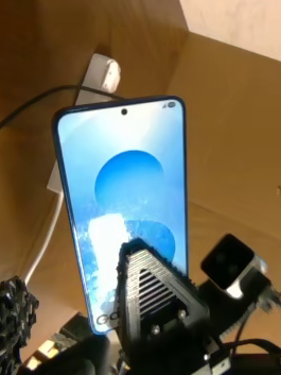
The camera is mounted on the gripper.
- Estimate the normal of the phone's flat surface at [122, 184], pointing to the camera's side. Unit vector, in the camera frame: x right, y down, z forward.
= [0.32, 0.40, -0.86]
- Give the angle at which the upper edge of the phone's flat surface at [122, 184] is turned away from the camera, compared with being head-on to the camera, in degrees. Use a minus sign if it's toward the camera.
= -24
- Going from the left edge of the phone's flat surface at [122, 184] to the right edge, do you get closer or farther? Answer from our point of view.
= farther
